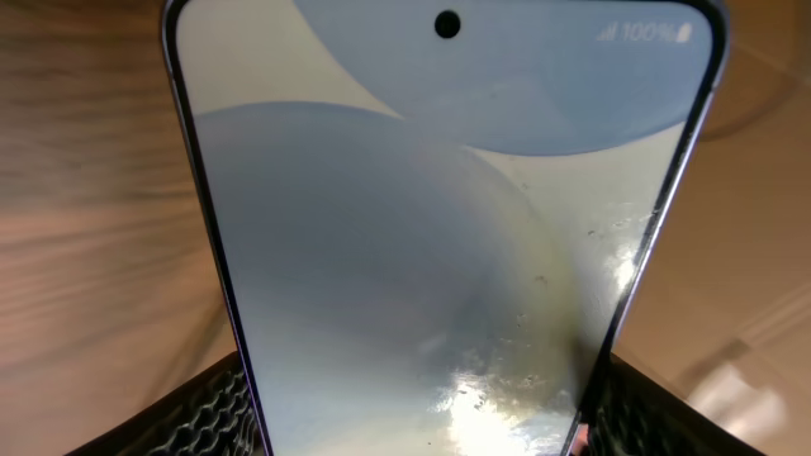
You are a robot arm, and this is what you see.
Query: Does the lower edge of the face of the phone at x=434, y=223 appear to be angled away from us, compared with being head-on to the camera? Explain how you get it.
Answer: Normal (right, down, forward): [-0.02, 0.47, -0.88]
Result: yes
